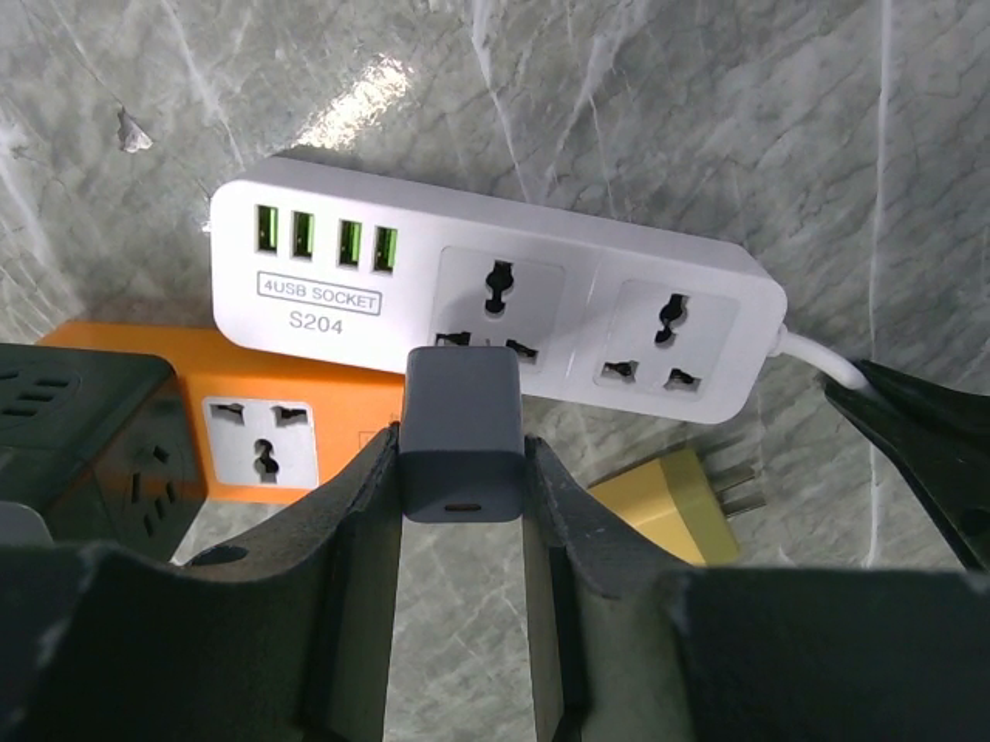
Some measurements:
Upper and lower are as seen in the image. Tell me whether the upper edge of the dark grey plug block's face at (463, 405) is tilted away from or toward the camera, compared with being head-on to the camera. away from the camera
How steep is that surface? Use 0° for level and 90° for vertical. 73 degrees
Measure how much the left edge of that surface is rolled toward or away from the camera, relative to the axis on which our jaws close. 1 degree toward the camera
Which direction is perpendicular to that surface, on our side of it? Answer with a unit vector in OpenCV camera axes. (0.02, -0.70, -0.72)
